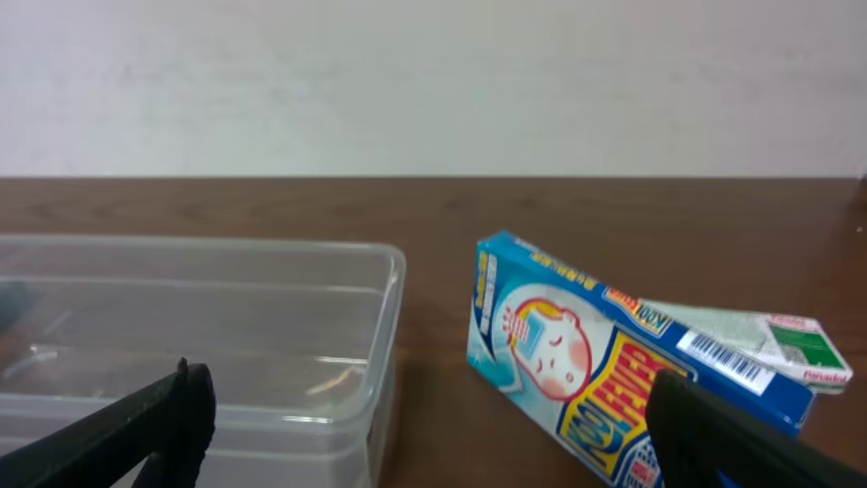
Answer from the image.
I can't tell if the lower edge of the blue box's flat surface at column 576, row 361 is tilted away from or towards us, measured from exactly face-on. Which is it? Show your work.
Normal (right, down, forward): (-0.78, 0.25, -0.57)
Result: Away.
